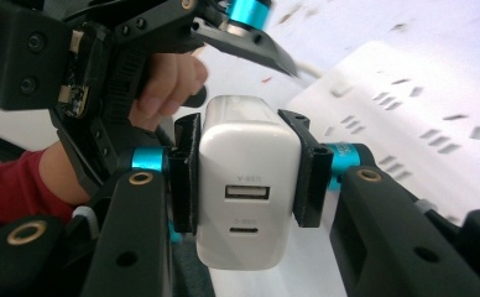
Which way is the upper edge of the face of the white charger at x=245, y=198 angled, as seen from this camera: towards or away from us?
towards

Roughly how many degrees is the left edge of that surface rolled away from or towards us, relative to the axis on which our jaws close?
1 degree away

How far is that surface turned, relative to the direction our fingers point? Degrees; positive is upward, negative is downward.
-1

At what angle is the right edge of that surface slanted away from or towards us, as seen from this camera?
5 degrees away

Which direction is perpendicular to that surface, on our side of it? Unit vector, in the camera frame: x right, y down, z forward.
[0.07, 0.32, -0.95]

